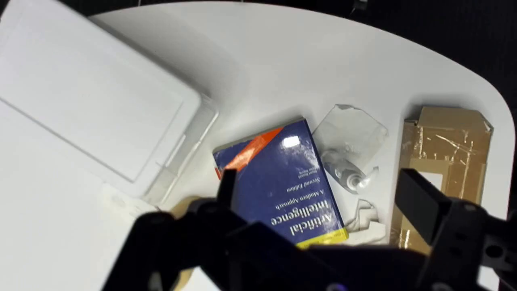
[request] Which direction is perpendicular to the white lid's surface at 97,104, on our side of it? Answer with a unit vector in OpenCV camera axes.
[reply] x=-0.03, y=0.09, z=-1.00
